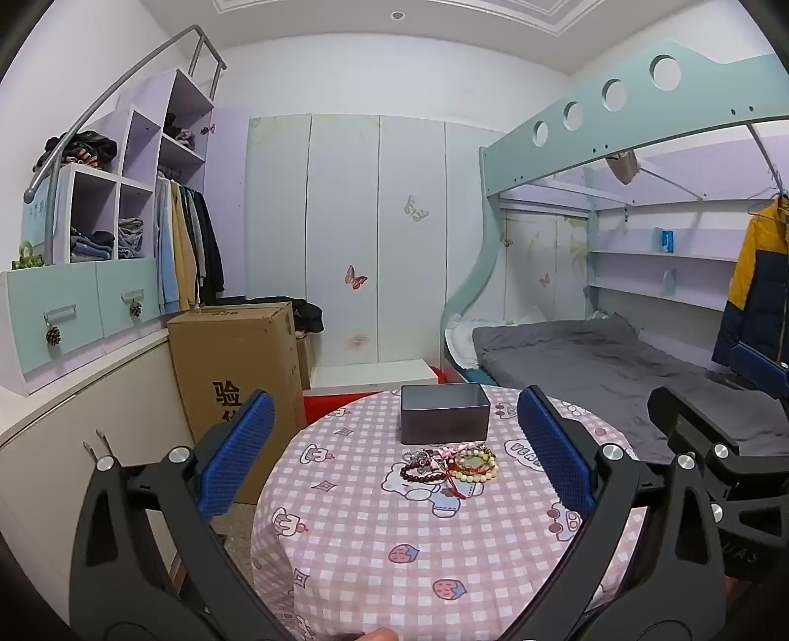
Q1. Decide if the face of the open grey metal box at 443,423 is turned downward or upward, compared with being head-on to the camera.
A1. Down

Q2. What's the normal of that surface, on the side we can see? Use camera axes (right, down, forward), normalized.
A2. [-0.03, 0.19, -0.98]

